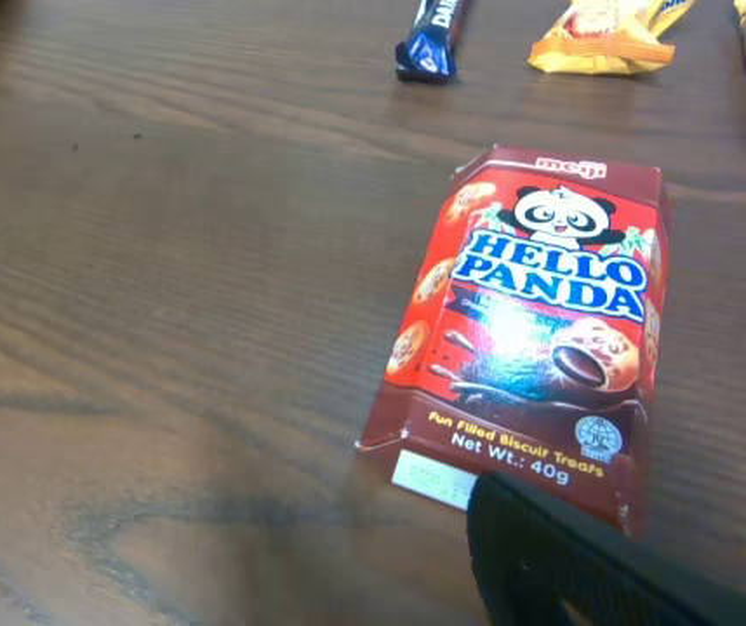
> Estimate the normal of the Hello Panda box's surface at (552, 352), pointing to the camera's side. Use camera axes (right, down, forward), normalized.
(0.13, -0.54, -0.83)
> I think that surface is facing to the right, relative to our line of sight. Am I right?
Yes.
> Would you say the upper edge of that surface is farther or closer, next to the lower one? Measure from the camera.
Farther.
